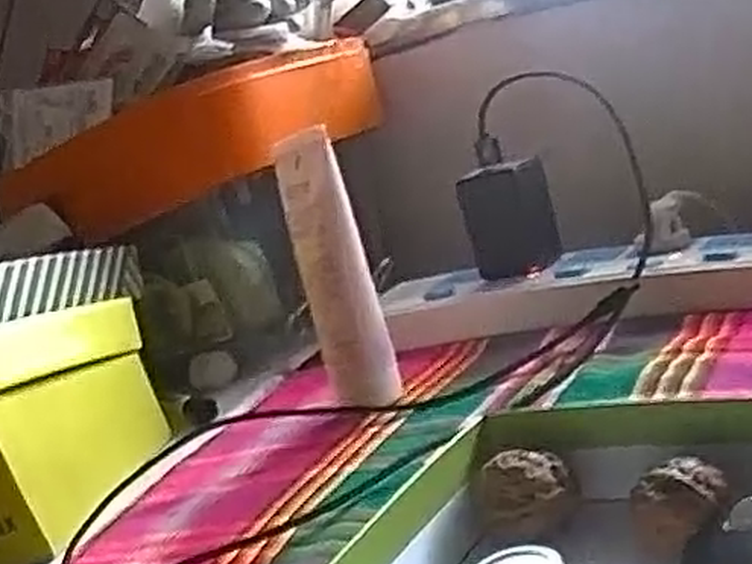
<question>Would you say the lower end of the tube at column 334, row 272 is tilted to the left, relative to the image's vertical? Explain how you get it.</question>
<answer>Ends: lower column 375, row 411; upper column 298, row 134
Result: Nope</answer>
